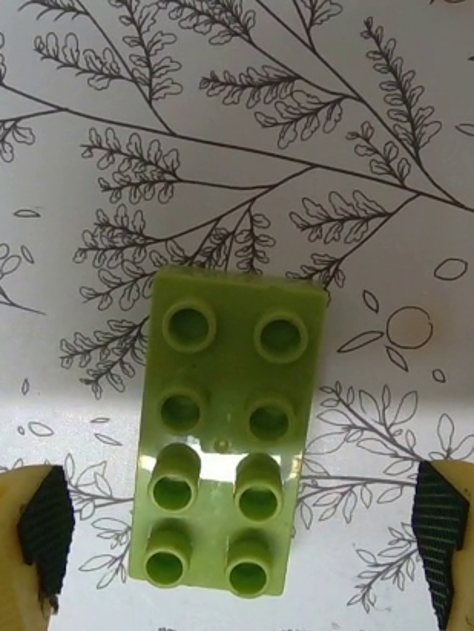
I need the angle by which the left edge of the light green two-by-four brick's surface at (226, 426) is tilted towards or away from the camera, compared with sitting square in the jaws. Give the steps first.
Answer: Normal (right, down, forward): x=-0.04, y=0.31, z=-0.95
Line between the fingertips: x=1.00, y=-0.02, z=0.00
Result: 3 degrees away.
